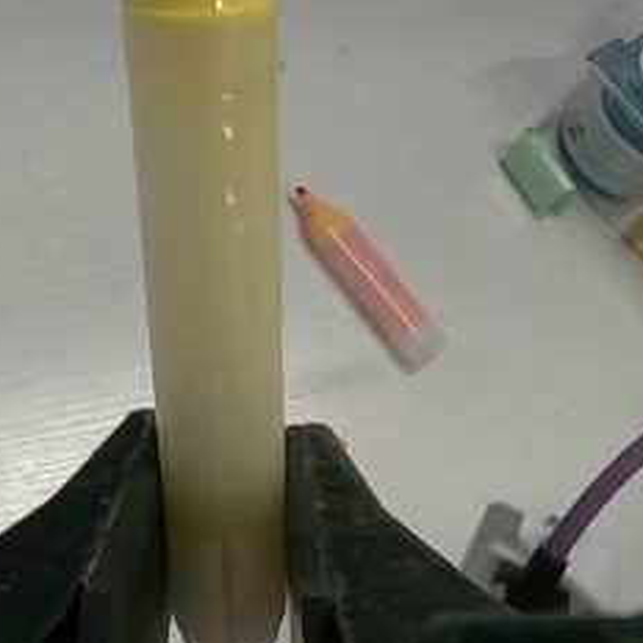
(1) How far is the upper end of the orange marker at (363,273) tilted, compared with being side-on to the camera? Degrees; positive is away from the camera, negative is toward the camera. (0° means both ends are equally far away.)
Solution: 8
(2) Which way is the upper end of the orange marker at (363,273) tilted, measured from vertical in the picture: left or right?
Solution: left
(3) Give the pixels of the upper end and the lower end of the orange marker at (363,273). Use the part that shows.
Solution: (294,190) and (432,357)
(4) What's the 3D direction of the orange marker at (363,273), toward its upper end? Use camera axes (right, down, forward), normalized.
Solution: [-0.63, -0.77, 0.13]
